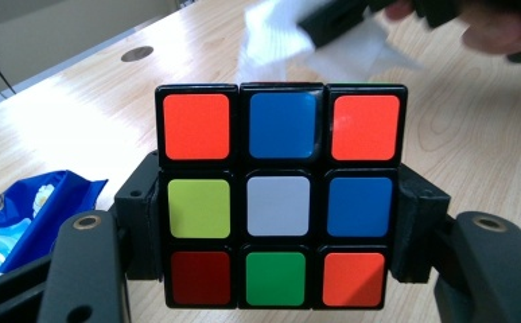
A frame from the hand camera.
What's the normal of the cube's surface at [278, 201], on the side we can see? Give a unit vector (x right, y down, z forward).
x=0.02, y=0.17, z=-0.99

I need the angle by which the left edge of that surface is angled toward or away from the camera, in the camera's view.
Toward by 5°.

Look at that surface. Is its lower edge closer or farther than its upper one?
Farther.

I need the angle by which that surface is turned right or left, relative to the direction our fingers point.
Left by 3°.

